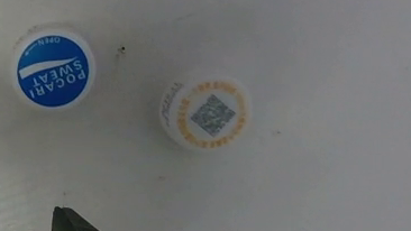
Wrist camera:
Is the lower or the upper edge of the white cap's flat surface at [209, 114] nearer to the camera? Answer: Upper
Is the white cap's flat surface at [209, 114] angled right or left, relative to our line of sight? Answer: Right
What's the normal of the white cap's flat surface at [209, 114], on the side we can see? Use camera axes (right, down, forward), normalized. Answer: x=0.31, y=0.19, z=-0.93
